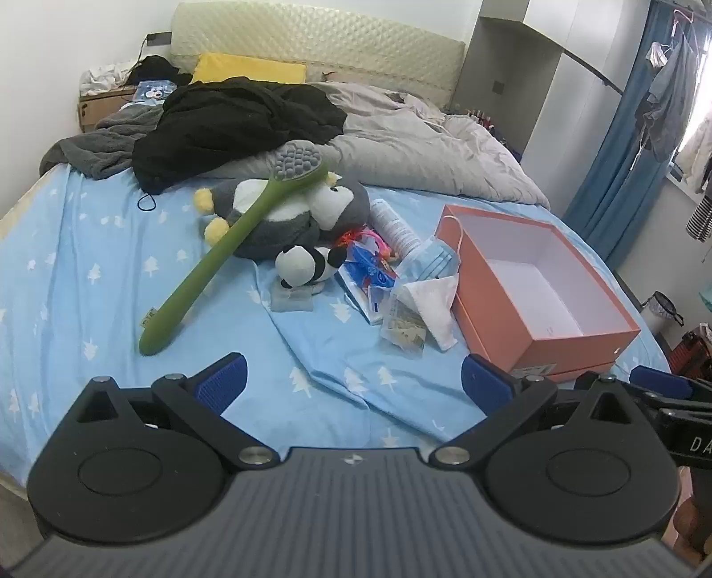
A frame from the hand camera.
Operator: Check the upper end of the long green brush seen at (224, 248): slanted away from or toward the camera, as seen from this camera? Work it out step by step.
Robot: Ends: upper (318, 149); lower (141, 354)
Axis, lower to upper (right, down, forward): (0.44, -0.75, 0.50)
Result: Away
